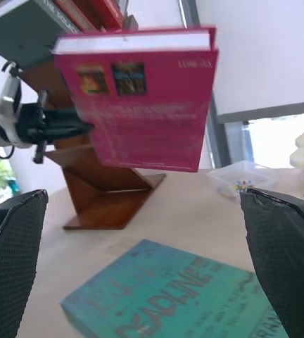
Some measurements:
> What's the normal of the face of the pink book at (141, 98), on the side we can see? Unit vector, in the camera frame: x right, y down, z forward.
(-0.17, 0.83, -0.53)
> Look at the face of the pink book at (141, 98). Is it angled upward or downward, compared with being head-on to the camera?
down
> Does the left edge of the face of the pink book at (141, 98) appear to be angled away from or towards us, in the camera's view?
away
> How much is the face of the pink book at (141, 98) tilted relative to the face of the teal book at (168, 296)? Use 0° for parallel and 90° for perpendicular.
56 degrees
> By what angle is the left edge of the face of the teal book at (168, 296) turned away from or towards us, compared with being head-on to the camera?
12 degrees away
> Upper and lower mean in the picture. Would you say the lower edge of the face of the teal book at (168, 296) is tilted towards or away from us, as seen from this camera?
towards
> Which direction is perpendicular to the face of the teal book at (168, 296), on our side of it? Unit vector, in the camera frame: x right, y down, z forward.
(-0.20, -0.93, -0.32)
